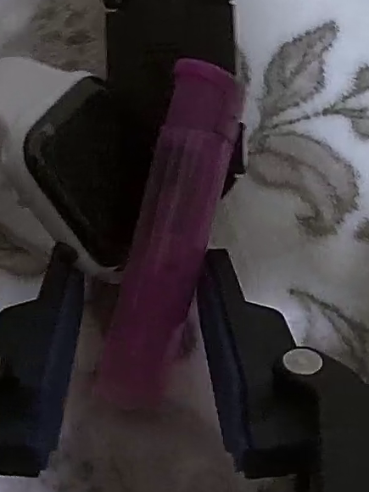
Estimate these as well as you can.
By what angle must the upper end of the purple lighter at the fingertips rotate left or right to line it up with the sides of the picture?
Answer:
turn it left by 15°
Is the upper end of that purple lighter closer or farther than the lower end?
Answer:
closer
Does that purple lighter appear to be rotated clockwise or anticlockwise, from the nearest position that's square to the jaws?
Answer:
clockwise
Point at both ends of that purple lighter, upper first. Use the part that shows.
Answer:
216,64 and 123,407
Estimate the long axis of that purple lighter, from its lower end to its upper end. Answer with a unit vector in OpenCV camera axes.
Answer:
[0.26, -0.96, -0.15]
